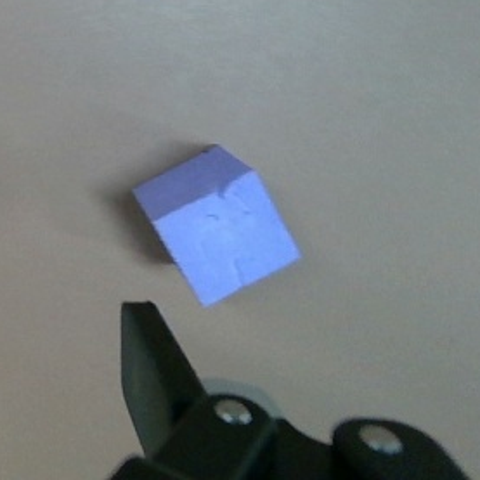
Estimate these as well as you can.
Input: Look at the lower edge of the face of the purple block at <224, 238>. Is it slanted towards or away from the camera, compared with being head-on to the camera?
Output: away
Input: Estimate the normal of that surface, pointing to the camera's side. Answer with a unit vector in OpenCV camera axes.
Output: x=0.29, y=0.36, z=-0.89
